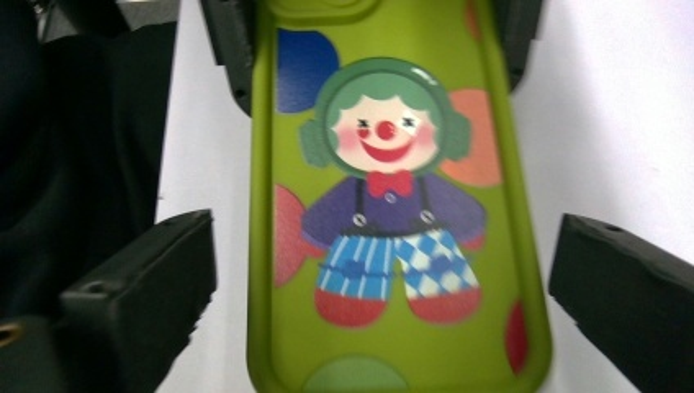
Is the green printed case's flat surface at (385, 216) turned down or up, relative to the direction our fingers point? up
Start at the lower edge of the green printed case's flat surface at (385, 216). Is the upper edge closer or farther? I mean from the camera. farther
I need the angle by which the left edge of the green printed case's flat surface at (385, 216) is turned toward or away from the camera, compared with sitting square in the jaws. 0 degrees
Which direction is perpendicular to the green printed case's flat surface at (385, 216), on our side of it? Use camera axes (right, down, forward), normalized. (0.00, -0.26, -0.97)
